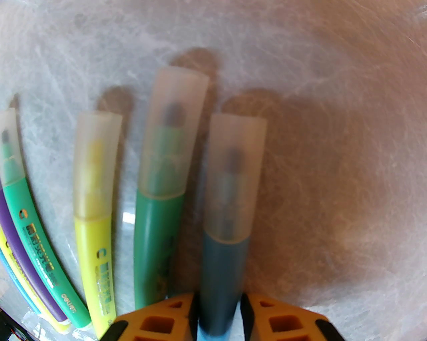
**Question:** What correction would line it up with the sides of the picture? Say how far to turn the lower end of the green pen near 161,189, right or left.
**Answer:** Turn it 8 degrees right

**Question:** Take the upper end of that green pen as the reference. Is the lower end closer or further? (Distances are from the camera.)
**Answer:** Further

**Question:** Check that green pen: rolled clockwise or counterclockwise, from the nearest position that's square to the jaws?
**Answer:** Clockwise

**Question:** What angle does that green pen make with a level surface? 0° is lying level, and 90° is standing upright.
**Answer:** 5 degrees

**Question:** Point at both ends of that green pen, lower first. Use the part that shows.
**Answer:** 150,311 and 185,68

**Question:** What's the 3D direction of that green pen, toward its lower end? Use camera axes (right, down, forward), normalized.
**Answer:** x=-0.20, y=0.96, z=0.18

